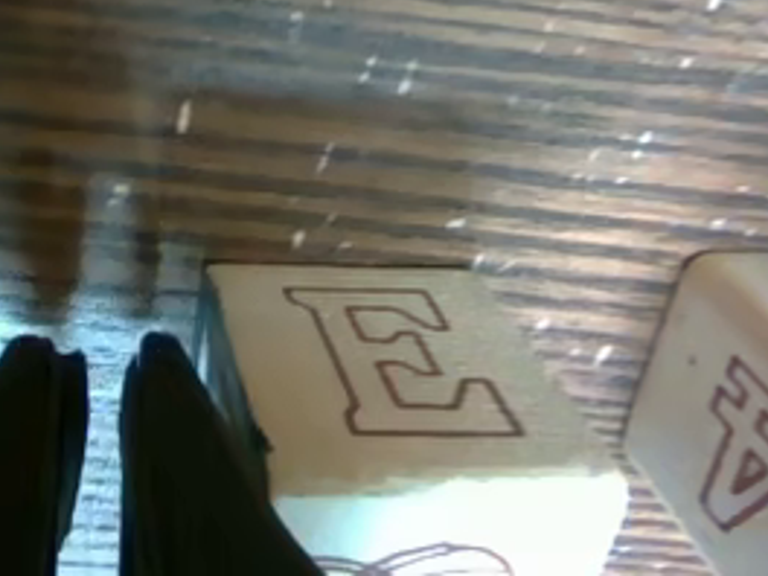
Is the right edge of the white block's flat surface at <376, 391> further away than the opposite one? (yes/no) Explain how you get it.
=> Normal (right, down, forward): x=0.19, y=-0.80, z=-0.57
Result: Yes.
